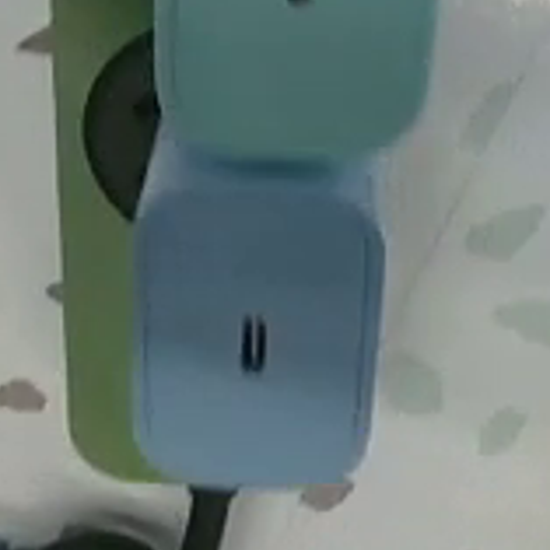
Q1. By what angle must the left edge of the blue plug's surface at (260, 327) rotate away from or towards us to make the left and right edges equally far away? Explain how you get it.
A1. Normal (right, down, forward): (-0.06, 0.56, -0.83)
Result: Turn it towards us by 5 deg.

